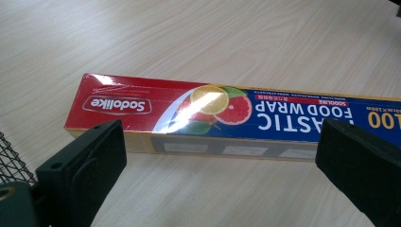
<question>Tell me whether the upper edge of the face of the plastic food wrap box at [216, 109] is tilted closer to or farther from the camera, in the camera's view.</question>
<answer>farther</answer>
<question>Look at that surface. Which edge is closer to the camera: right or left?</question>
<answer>left</answer>
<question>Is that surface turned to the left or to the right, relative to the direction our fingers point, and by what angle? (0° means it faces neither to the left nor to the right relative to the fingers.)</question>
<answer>8° right</answer>
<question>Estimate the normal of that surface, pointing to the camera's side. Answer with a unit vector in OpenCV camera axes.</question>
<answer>[0.10, -0.42, -0.90]</answer>
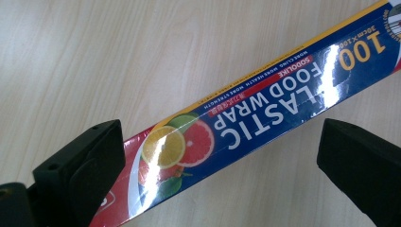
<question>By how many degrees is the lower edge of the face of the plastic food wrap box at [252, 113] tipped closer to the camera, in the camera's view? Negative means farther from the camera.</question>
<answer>9</answer>
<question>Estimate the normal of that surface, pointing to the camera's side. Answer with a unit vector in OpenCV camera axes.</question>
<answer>[-0.04, -0.15, -0.99]</answer>
